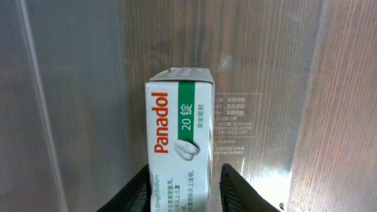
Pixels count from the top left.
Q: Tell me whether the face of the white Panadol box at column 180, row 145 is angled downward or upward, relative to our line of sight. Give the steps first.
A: Normal (right, down, forward): [0.01, 0.24, -0.97]
Result: Downward
